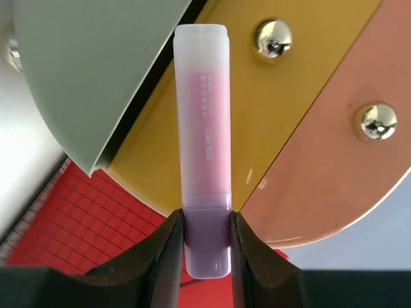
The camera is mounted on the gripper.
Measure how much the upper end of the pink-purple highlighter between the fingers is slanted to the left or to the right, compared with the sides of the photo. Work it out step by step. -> Ends: upper (201, 24); lower (209, 279)
Result: To the left by 2 degrees.
